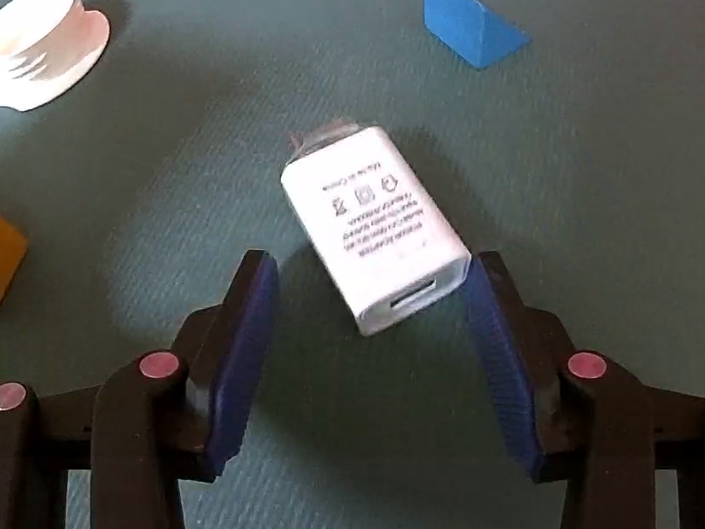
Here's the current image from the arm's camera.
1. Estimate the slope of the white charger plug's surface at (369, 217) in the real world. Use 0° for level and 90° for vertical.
2 degrees
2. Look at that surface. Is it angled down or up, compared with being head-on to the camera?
up
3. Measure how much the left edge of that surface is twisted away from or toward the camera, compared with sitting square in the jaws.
6 degrees away from the camera
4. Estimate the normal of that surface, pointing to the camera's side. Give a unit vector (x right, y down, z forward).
(-0.12, -0.40, -0.91)
